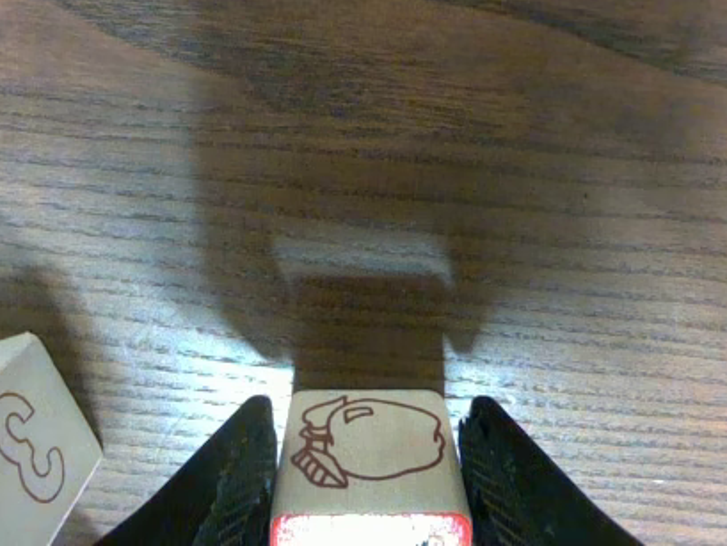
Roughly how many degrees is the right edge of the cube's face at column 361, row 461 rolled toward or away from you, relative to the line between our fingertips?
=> 2° toward me.
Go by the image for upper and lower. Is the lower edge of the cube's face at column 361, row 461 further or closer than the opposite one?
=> Closer.
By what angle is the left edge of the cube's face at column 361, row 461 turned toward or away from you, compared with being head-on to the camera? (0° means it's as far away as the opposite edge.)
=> 2° away from me.
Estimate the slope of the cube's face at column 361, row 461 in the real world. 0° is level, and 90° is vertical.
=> 87°.
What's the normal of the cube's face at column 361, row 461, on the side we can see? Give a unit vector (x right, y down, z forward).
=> x=-0.03, y=-0.90, z=-0.43
